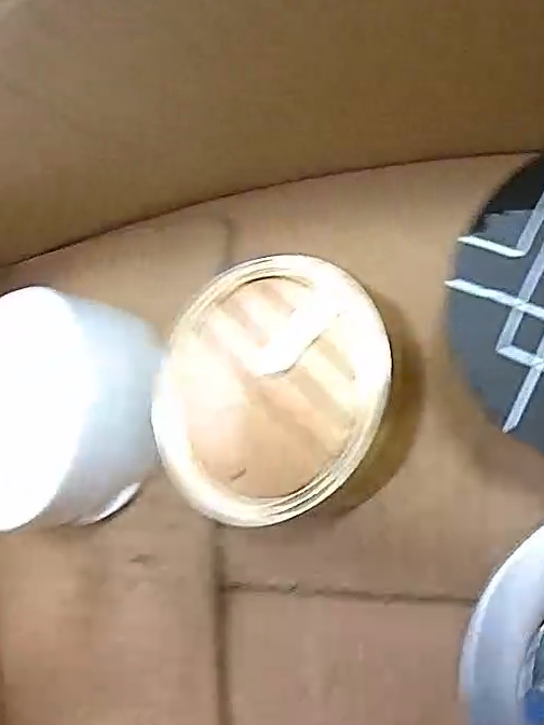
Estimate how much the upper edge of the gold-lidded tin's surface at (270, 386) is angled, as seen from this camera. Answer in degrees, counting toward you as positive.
-7
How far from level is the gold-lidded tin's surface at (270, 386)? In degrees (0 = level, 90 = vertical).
1°
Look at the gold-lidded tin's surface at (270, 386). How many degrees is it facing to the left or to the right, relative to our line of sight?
Left by 31°
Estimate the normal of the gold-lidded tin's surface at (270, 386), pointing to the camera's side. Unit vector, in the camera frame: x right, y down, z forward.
(-0.51, -0.14, -0.85)
